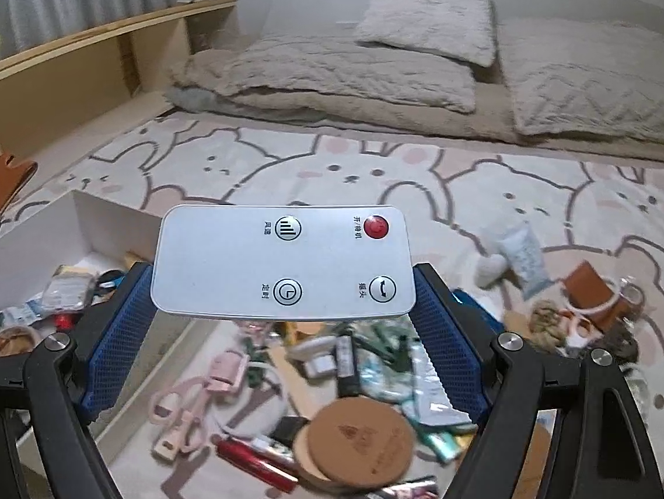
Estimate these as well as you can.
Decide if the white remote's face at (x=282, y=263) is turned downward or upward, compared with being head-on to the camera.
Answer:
Upward.
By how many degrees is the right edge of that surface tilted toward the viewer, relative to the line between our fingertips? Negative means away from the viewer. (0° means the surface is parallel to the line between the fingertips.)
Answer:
1
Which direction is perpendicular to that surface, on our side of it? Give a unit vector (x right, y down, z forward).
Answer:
(0.11, -0.34, -0.94)
